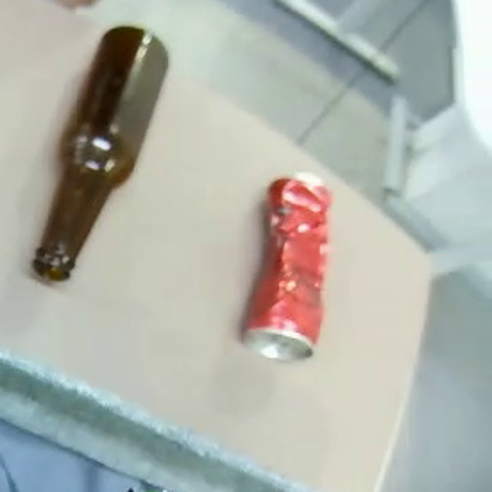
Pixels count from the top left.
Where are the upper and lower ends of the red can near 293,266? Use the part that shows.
302,173 and 279,359
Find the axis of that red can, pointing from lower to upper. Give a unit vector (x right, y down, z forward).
x=0.15, y=-0.89, z=0.43
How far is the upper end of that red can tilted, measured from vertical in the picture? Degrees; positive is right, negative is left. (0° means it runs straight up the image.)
7
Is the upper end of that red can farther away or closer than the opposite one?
Farther away.
